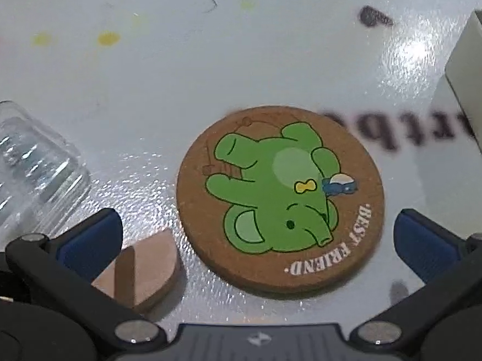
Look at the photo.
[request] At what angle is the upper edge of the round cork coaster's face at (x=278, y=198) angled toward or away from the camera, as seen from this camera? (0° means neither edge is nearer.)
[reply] Away from the camera by 28°.
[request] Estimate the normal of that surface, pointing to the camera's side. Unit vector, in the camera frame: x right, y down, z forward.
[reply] [0.05, -0.50, -0.87]
